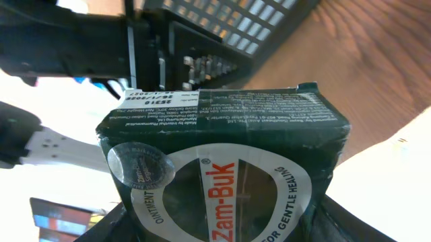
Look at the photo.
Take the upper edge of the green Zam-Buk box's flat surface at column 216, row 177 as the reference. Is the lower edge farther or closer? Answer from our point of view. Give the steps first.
Normal (right, down, forward): (0.01, 0.48, -0.88)
Result: Farther.

